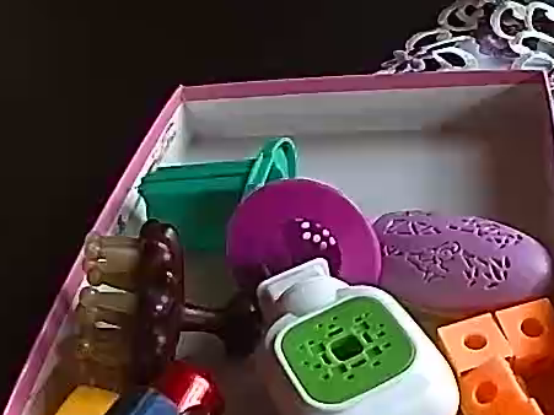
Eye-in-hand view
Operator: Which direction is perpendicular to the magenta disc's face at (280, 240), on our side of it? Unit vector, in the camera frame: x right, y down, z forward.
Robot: x=-0.46, y=0.10, z=-0.88
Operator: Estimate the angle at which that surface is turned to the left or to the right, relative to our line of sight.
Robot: 27° left
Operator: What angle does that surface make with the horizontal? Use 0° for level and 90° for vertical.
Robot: 55°
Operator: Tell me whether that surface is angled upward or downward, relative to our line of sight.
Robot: down
